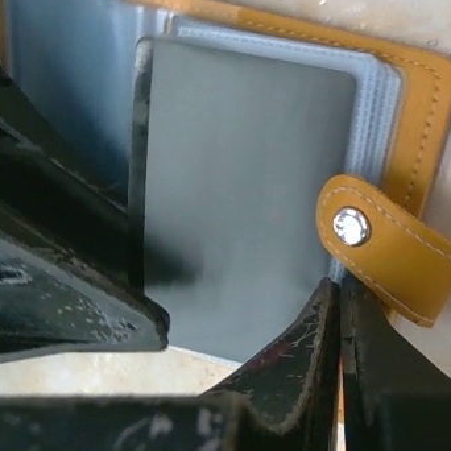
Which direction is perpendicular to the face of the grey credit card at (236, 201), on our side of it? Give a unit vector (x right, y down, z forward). (-0.38, 0.29, -0.88)
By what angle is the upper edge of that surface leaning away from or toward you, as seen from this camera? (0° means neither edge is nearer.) Toward me by 16 degrees
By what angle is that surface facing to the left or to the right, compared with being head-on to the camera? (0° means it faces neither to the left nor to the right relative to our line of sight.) To the left by 22 degrees
